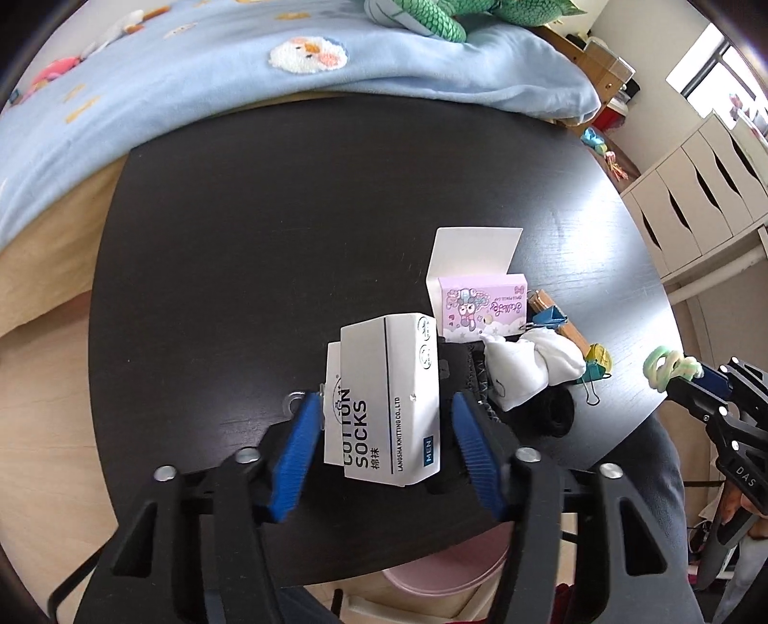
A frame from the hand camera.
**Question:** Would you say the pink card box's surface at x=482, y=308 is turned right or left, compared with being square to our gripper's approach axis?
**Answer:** right

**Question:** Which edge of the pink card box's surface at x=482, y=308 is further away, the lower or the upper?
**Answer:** lower

